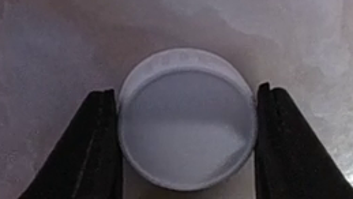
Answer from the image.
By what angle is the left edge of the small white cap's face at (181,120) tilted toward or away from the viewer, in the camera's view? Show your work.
Normal (right, down, forward): [0.01, 0.30, -0.95]
Result: Toward by 1 deg

